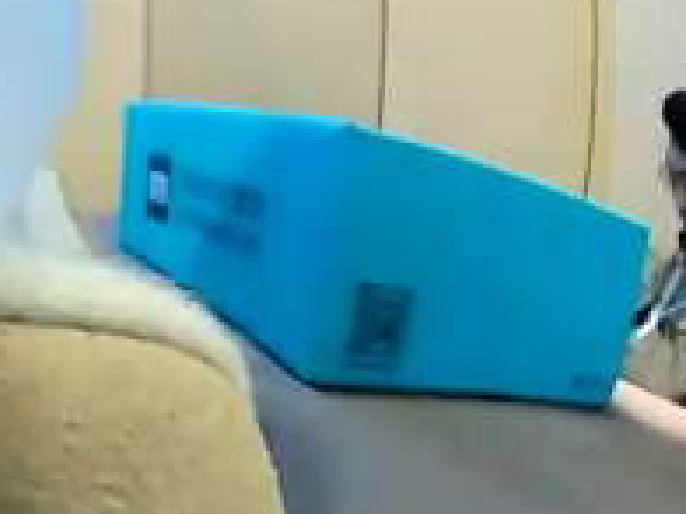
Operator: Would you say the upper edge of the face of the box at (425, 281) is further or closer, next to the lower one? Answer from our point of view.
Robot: closer
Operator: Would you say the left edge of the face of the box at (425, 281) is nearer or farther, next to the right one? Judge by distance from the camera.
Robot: nearer
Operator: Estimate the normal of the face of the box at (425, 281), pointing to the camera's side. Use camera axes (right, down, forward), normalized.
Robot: (0.54, 0.22, -0.81)
